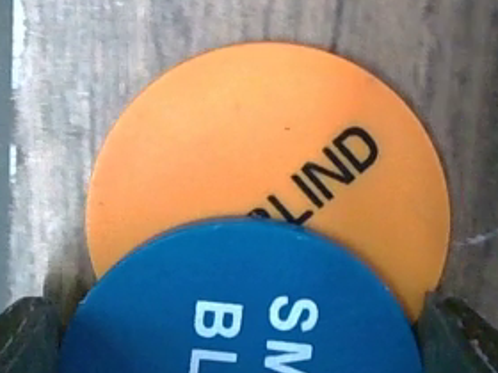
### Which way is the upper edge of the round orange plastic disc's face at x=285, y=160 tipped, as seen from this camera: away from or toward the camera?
toward the camera

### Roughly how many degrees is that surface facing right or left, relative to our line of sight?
4 degrees right

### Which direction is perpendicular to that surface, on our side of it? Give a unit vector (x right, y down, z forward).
(0.01, 0.22, -0.98)

